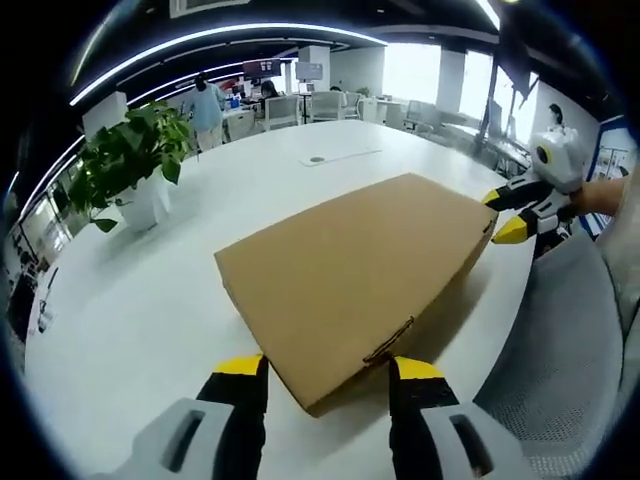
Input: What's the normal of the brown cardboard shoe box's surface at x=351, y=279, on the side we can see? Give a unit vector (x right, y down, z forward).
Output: x=-0.05, y=-0.76, z=-0.65
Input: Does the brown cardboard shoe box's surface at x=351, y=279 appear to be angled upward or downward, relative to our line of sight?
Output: Up
